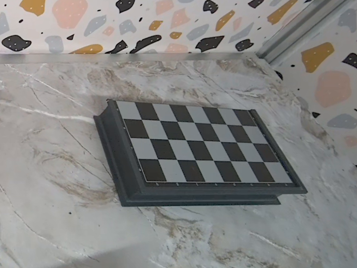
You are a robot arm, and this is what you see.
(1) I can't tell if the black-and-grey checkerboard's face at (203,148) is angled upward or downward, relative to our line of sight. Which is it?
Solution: up
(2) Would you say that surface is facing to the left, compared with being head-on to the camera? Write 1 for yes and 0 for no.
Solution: 0
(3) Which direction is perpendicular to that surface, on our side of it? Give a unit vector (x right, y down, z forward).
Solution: (0.61, -0.52, -0.60)
